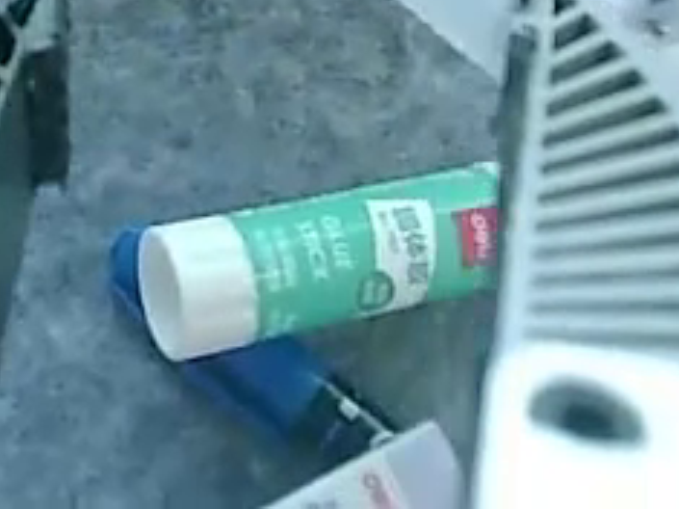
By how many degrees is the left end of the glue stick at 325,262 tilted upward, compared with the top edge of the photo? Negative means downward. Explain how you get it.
Ends: left 142,300; right 513,223
Result: -12
